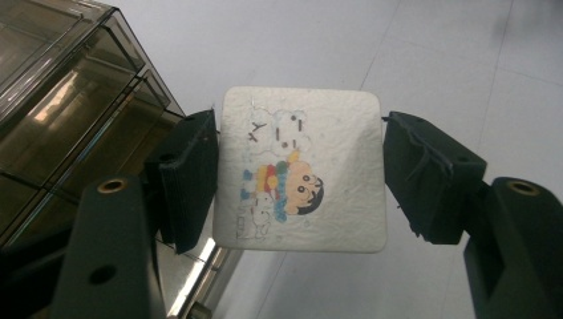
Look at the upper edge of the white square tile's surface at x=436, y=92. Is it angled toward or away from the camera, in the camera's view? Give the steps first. Normal (right, down, forward): (-0.04, -0.45, -0.89)
Result: Away from the camera
